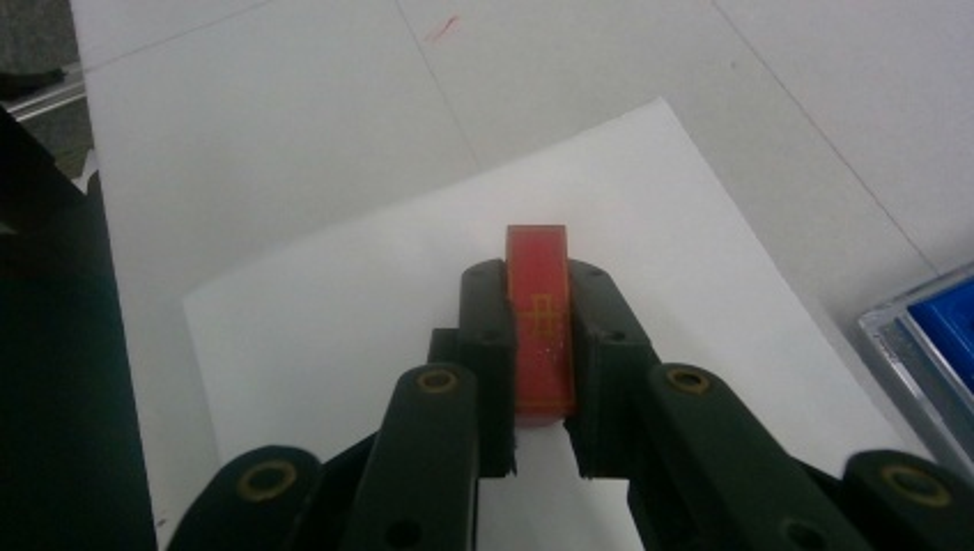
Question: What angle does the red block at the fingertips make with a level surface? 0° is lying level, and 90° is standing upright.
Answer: 1 degree.

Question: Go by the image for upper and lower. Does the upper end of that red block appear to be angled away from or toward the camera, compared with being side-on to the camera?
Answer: Away.

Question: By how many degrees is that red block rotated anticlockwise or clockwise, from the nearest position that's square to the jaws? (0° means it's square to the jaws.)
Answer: 3 degrees anticlockwise.

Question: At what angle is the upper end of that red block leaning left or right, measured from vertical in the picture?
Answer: 5 degrees left.

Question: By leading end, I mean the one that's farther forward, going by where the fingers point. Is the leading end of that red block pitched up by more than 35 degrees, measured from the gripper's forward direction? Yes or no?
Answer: Yes.

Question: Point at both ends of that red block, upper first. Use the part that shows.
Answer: x=532, y=224 and x=548, y=423

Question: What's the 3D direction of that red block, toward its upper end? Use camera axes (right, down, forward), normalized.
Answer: x=-0.04, y=-0.93, z=0.36

